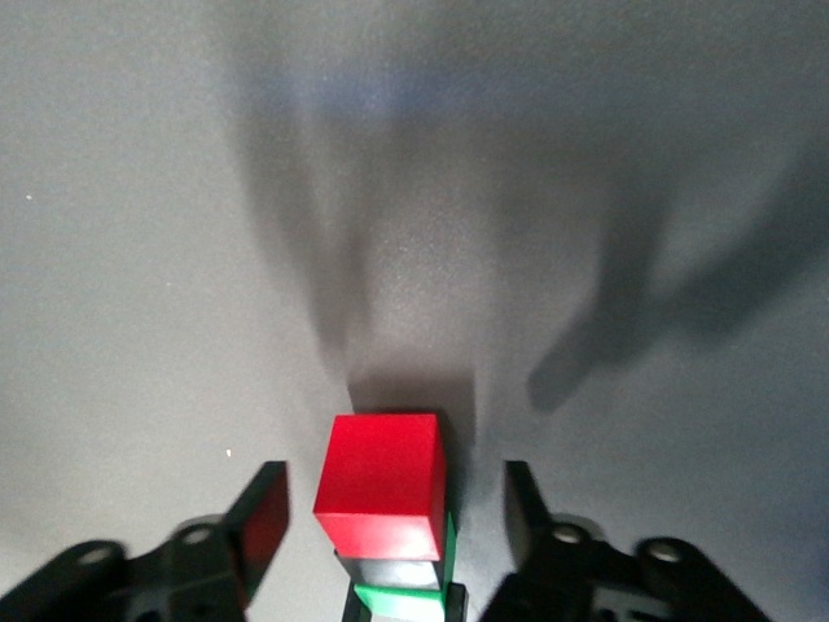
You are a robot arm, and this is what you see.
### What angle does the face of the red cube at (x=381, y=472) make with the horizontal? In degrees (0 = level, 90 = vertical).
81 degrees.

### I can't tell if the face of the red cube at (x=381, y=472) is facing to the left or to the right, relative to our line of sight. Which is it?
To the left.

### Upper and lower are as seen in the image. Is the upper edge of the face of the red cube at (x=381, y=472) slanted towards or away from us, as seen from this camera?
Away from us.

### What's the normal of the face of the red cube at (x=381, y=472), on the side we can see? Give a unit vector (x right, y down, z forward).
(-0.12, -0.68, -0.72)

